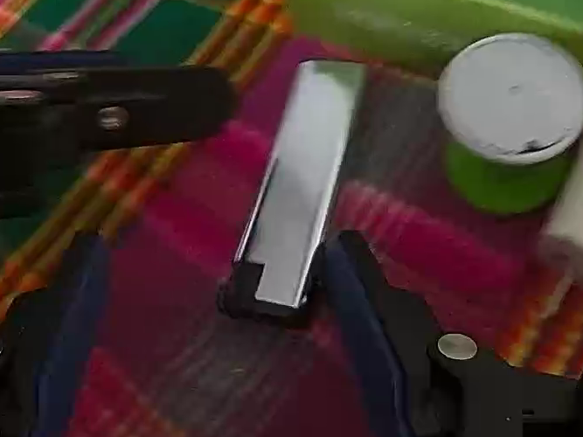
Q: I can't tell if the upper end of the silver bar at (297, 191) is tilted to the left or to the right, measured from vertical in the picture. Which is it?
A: Right
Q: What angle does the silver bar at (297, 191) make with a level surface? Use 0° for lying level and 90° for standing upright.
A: 2°
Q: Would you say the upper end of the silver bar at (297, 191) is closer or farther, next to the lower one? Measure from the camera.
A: Farther
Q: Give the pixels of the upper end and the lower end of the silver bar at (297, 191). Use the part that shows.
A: (334, 57) and (256, 324)
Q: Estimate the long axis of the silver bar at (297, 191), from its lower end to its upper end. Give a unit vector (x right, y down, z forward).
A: [0.26, -0.90, 0.35]
